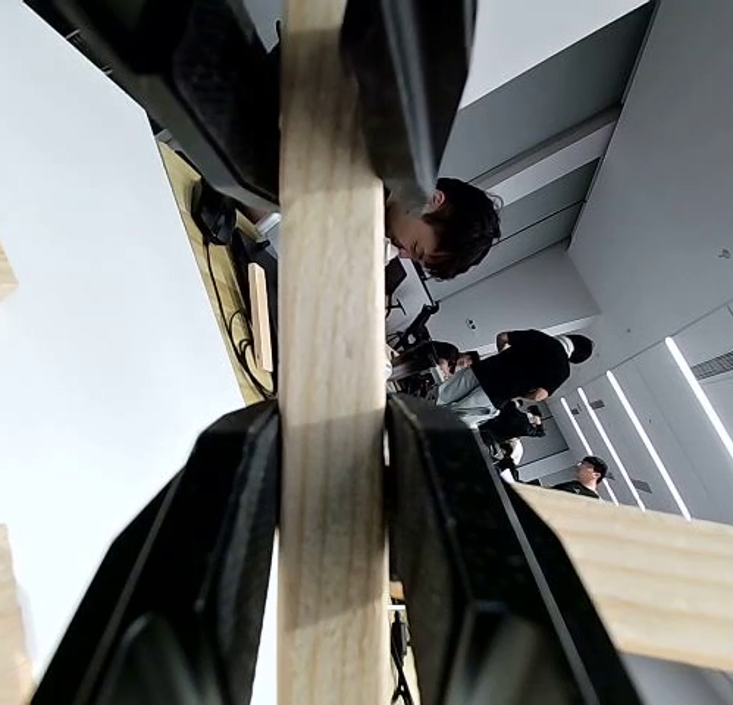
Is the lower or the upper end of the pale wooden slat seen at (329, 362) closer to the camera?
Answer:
the lower end
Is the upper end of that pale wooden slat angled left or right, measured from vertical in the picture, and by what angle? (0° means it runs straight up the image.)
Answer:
left by 2°
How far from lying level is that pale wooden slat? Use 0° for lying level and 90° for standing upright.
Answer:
21°
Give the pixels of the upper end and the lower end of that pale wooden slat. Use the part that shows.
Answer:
(319, 0) and (338, 704)
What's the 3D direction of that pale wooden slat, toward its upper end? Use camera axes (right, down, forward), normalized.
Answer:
x=-0.04, y=-0.98, z=0.17
